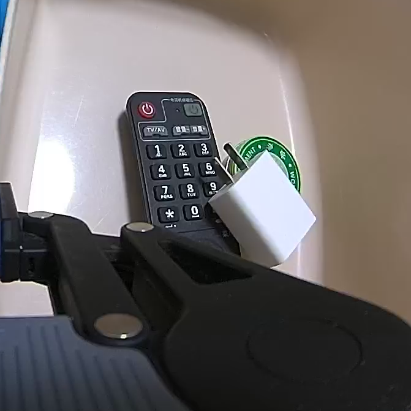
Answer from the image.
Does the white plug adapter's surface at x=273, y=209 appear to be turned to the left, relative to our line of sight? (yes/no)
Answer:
No.
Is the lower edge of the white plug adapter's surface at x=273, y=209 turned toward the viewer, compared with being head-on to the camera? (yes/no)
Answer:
Yes.
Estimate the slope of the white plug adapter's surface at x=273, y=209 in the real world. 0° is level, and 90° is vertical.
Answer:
3°.
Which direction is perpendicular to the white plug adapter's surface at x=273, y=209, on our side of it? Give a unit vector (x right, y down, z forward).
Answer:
(0.45, -0.21, -0.87)
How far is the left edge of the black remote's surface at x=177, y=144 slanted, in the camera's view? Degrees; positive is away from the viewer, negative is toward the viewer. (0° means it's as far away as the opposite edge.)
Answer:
-23
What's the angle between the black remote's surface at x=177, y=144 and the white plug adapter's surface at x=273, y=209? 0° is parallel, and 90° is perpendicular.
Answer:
8°.
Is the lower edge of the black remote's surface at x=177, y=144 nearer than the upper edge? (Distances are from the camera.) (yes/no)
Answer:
Yes.
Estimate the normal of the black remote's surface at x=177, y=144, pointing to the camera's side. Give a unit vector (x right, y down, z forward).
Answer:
(0.41, -0.34, -0.85)
